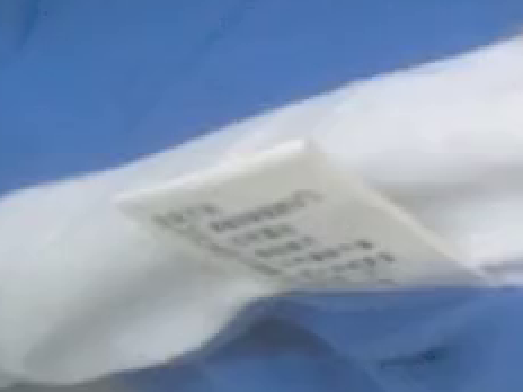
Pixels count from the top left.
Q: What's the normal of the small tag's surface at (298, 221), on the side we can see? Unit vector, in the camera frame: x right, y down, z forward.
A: x=-0.46, y=0.69, z=-0.56
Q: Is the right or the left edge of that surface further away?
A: left
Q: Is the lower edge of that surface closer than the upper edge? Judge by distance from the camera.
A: no
